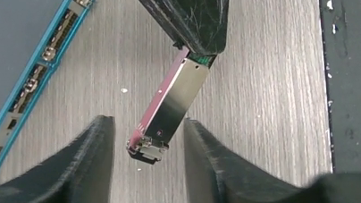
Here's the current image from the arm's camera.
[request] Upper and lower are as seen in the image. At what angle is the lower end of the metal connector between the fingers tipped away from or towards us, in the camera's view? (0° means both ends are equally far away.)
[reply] 7° away
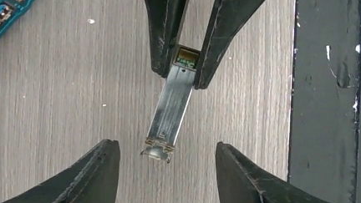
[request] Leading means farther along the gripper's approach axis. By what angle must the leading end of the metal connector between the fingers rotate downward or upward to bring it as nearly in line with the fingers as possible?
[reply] Turn it 32° down
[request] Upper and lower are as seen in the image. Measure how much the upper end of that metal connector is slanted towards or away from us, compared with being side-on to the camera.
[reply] 8° away
